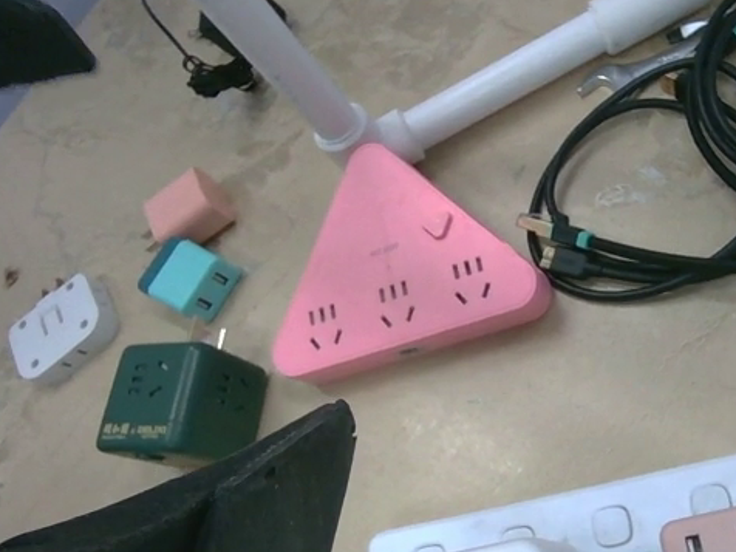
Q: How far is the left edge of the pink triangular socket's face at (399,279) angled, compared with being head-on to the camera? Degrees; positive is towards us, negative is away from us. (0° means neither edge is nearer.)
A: -27
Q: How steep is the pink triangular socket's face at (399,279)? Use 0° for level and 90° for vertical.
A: 12 degrees
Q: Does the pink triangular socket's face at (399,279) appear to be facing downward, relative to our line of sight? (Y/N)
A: N
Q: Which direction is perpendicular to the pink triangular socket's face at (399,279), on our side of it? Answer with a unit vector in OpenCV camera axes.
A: x=-0.48, y=-0.22, z=-0.85
